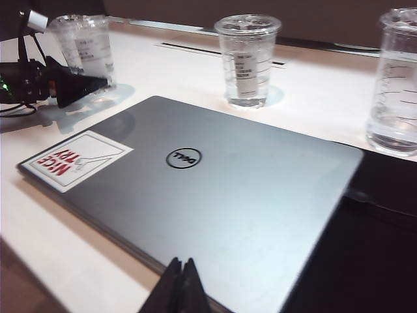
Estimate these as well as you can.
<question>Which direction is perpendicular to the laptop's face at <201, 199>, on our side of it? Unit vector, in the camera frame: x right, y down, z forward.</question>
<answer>(-0.07, -0.81, -0.58)</answer>
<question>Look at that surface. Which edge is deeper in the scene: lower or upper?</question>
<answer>upper</answer>
